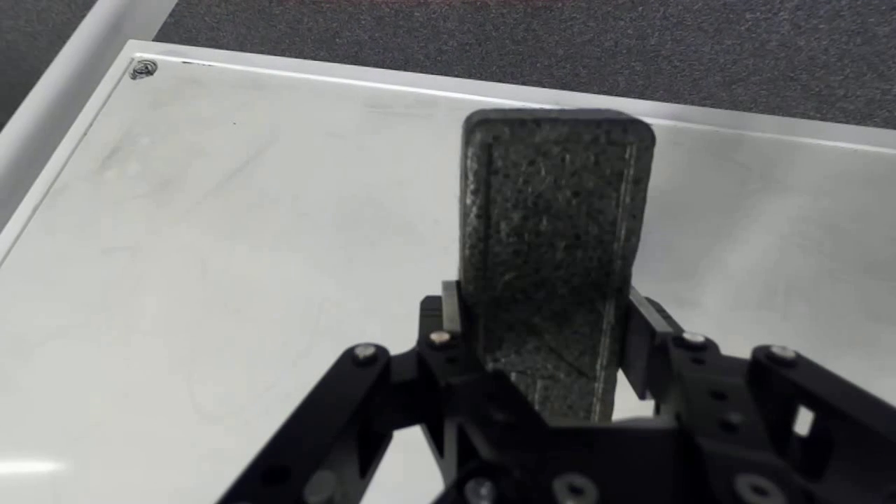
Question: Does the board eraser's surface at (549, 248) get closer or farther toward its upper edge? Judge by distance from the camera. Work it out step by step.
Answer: Normal (right, down, forward): (0.01, 0.29, -0.96)
Result: Closer

